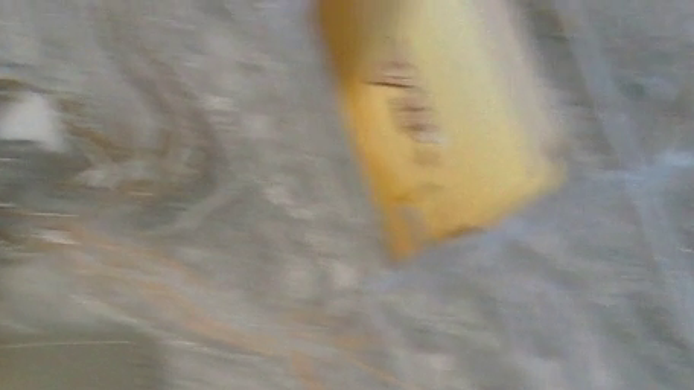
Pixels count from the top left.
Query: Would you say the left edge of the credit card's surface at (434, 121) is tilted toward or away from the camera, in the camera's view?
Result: Away from the camera.
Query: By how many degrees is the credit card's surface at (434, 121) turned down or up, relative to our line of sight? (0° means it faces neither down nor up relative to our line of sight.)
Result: Down by 5°.
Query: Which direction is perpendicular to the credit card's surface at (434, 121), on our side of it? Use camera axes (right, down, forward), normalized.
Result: (-0.84, 0.12, -0.52)
